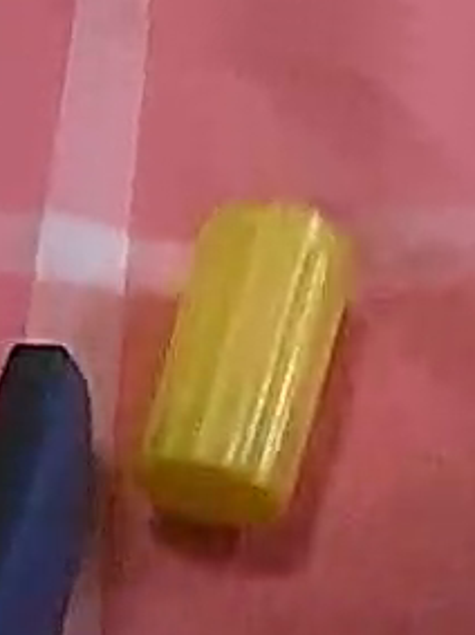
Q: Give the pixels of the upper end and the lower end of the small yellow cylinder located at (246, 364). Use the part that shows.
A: (287, 201) and (205, 526)
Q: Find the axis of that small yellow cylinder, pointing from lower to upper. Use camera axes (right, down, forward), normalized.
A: [0.22, -0.85, 0.47]
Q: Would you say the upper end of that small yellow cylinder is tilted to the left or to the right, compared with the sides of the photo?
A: Right.
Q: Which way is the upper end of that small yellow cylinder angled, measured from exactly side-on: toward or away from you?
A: Away.
